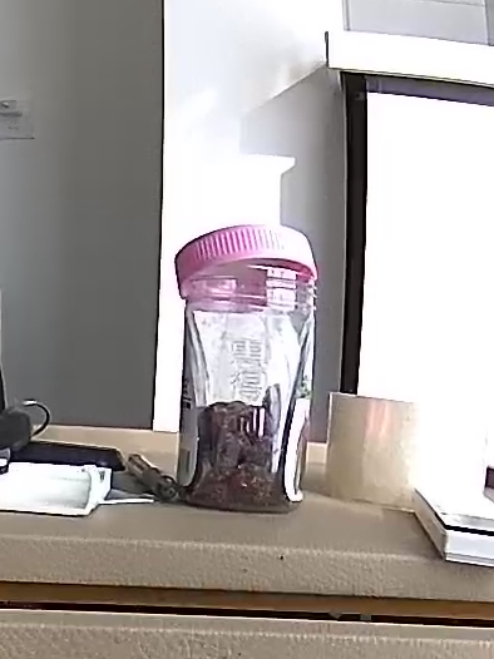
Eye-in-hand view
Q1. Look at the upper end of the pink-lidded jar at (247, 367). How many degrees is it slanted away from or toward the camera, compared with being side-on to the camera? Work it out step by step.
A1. Ends: upper (244, 224); lower (246, 511)
Axis, lower to upper (right, down, forward): x=0.00, y=-0.95, z=0.30
Result: 15 degrees away.

